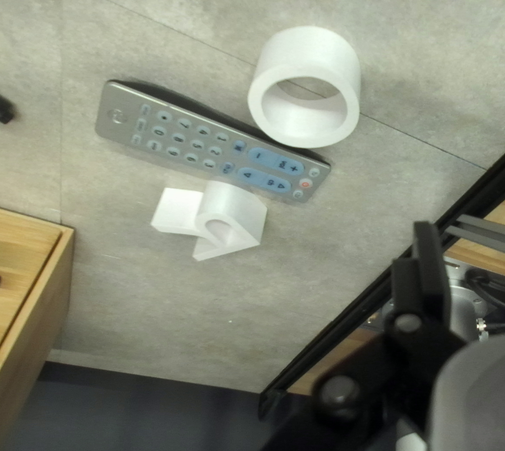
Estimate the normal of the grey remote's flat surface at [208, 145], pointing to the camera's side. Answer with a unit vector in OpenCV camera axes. x=-0.09, y=0.78, z=-0.62
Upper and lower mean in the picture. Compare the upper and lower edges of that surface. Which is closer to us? The upper edge.
